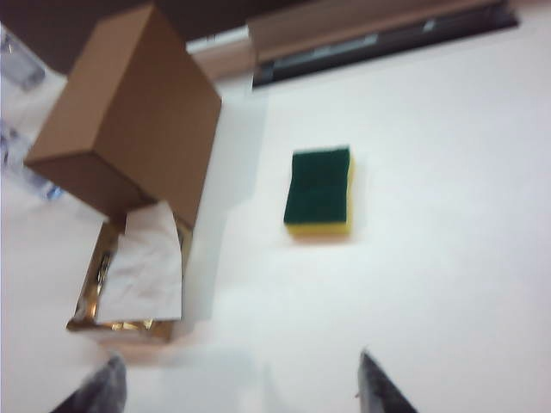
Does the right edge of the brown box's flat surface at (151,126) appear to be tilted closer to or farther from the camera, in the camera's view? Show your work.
Normal (right, down, forward): [0.92, -0.12, -0.38]
Result: farther
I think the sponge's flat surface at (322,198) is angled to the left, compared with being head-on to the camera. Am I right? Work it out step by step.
Normal (right, down, forward): [-0.33, -0.53, -0.78]
Result: yes
